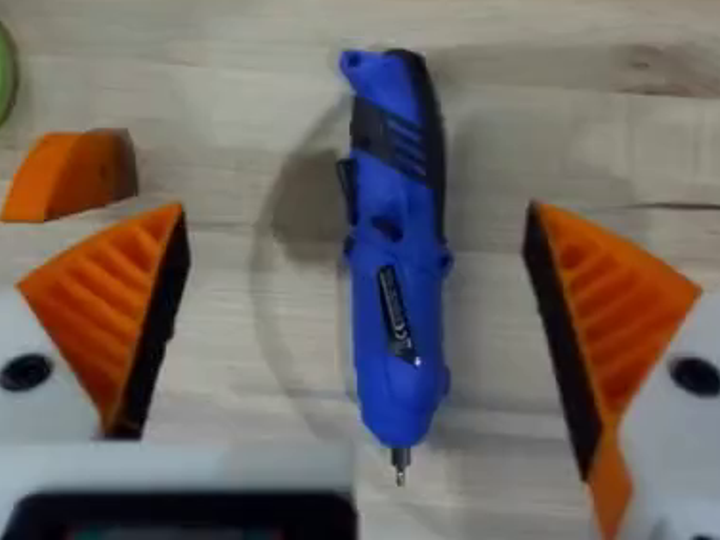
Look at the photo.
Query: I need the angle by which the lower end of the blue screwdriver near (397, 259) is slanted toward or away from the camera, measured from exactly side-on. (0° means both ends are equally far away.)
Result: 7 degrees away
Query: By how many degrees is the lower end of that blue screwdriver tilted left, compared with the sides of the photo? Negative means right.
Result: -2
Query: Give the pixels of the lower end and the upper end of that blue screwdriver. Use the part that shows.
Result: (403, 485) and (392, 48)
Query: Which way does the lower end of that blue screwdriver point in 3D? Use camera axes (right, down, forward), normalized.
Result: (0.03, 0.99, 0.13)
